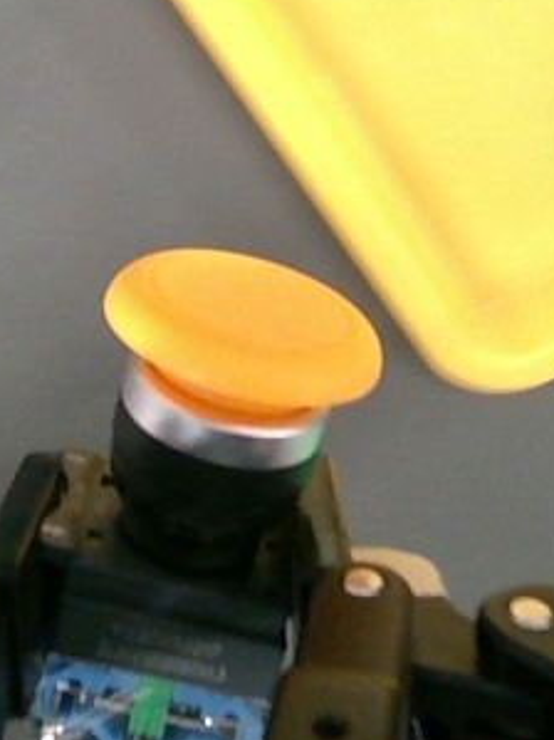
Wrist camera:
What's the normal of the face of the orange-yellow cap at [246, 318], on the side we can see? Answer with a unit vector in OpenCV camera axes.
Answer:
[0.25, -0.83, -0.51]
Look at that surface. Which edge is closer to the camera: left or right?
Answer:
The left edge.
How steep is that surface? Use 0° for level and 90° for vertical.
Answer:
89°.
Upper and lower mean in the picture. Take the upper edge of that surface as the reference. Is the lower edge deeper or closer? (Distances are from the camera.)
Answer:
Closer.
